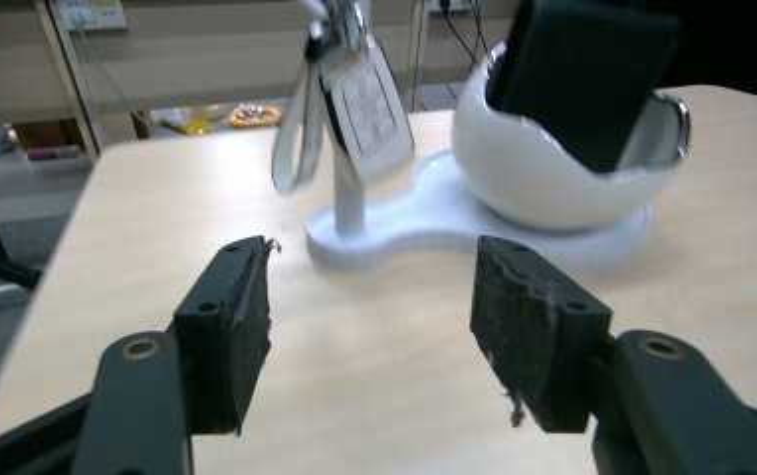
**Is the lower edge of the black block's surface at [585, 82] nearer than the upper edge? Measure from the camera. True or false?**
false

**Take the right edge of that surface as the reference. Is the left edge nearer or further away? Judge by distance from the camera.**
nearer

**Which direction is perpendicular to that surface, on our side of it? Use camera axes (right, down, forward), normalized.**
x=0.21, y=0.43, z=-0.88

